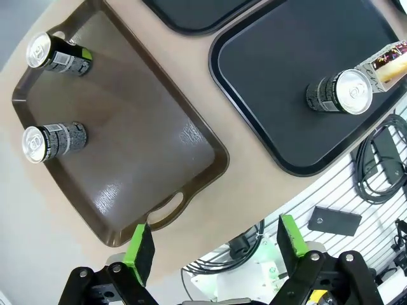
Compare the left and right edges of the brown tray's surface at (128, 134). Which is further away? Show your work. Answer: Normal (right, down, forward): x=-0.09, y=0.18, z=-0.98
Result: The left edge.
